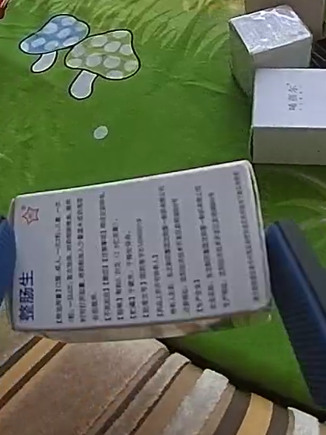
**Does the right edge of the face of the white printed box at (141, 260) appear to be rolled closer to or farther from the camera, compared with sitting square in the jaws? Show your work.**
Normal (right, down, forward): [-0.14, -0.33, -0.93]
Line between the fingertips: [1.00, 0.00, 0.05]
Result: closer to the camera

